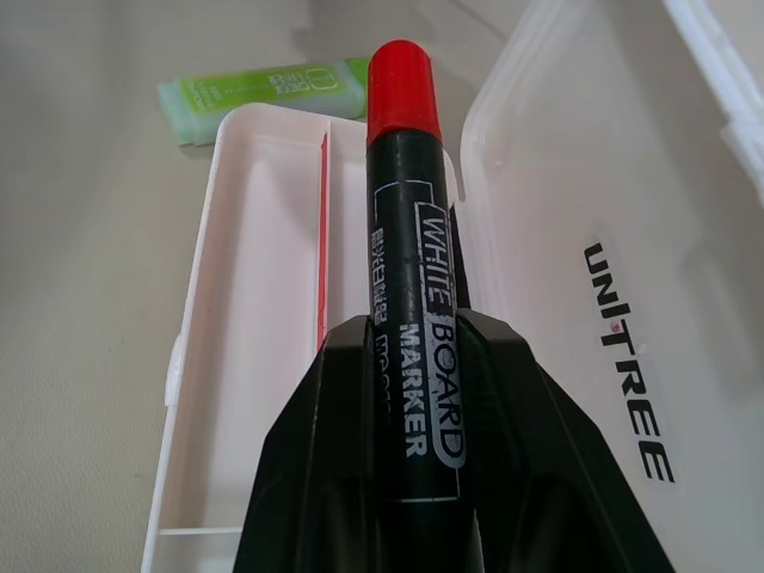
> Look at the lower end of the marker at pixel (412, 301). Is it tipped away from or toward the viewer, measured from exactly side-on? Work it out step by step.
Ends: lower (422, 572); upper (402, 40)
Axis, upper to lower (right, down, forward): x=0.01, y=0.91, z=-0.40
Result: Toward.
